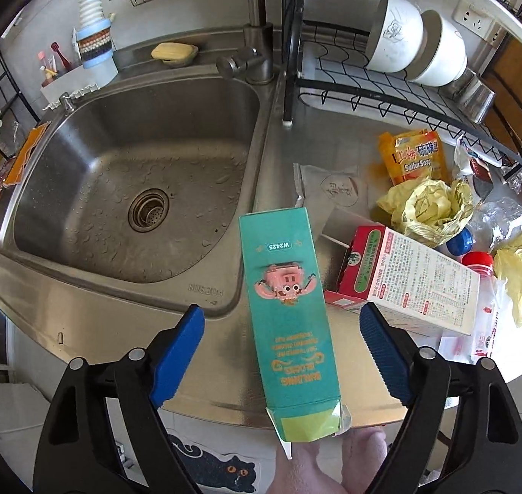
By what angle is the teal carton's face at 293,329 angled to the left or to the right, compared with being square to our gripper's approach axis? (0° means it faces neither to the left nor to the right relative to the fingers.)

0°

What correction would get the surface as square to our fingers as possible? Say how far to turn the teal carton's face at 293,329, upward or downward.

turn it down by 34°

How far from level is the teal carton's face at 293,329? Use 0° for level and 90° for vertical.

2°

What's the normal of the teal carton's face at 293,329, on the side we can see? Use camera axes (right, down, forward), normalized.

[-0.07, -0.32, -0.95]

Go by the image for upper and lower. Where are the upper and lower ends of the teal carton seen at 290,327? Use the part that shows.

271,210 and 310,441

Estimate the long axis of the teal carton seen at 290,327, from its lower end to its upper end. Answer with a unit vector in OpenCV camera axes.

[-0.13, -0.94, 0.33]

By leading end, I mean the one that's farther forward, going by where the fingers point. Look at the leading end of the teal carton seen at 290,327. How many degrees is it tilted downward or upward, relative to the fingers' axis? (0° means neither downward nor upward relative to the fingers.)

up by 56°

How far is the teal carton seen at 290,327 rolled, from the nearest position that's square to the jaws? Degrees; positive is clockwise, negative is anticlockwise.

-11

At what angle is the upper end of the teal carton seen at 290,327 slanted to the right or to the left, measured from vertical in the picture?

left by 10°

